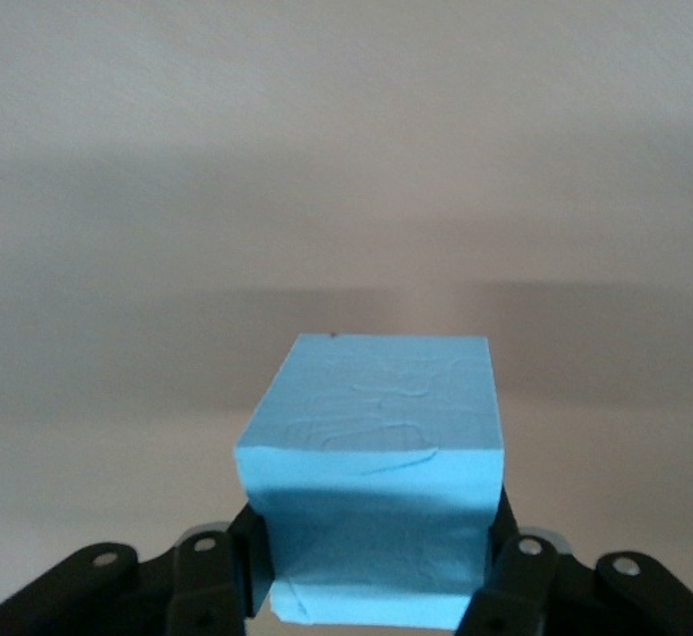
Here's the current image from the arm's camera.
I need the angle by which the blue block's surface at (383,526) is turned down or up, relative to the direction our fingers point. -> down by 17°
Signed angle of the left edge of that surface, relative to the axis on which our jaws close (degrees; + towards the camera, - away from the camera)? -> -2
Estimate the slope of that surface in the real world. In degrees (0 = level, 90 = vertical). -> 3°
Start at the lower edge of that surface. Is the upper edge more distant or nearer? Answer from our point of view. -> nearer
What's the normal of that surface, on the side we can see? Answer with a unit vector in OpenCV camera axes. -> x=-0.16, y=0.36, z=-0.92
